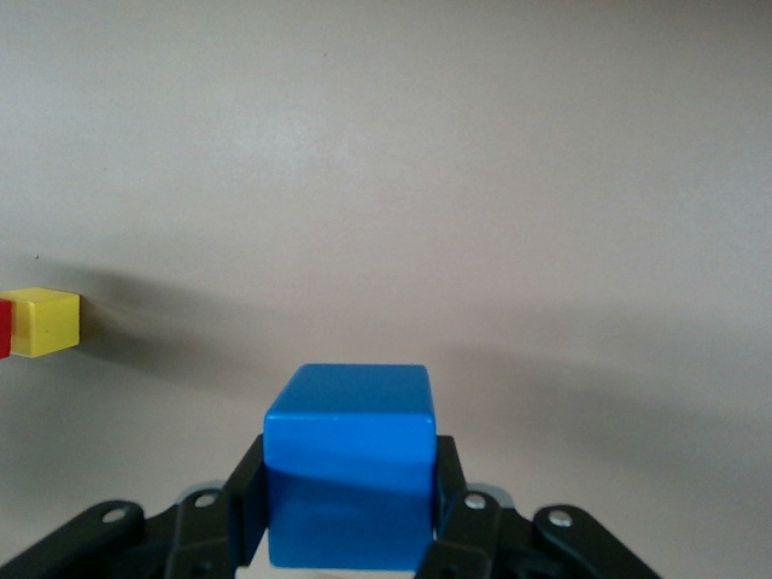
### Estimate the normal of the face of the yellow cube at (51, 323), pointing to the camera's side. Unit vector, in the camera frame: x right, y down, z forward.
x=0.97, y=0.12, z=-0.20

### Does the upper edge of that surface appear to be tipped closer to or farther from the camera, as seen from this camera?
Closer to the camera.

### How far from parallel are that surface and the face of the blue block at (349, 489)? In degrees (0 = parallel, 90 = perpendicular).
80 degrees.

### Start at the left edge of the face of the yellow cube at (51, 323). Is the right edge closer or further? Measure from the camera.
Further.

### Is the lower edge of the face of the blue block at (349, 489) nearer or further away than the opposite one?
Further away.

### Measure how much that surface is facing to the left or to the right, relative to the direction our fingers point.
To the left by 3 degrees.

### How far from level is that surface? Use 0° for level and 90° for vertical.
9 degrees.

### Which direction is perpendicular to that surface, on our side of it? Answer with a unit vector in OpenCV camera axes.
x=-0.04, y=0.10, z=-0.99

